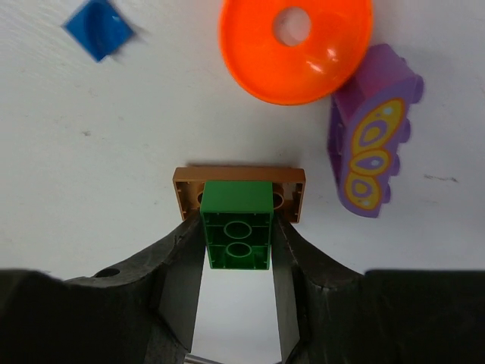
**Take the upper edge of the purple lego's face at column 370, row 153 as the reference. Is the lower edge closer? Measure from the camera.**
no

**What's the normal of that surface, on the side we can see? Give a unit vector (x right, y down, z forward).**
x=-0.05, y=0.67, z=-0.74

